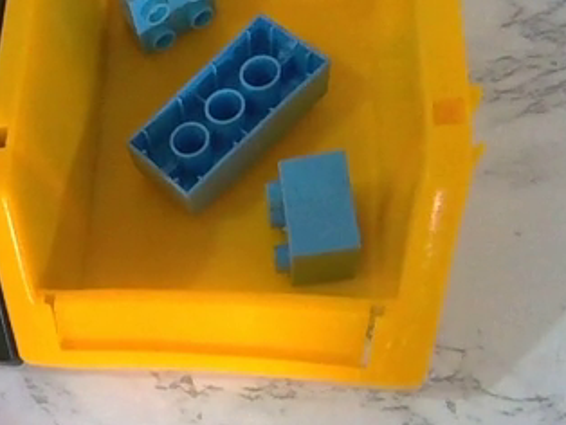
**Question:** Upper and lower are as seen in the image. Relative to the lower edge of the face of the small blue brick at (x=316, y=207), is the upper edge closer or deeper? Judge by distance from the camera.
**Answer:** deeper

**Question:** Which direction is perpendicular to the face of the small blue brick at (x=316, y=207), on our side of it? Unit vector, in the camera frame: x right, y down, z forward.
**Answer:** (-0.04, -0.38, -0.92)

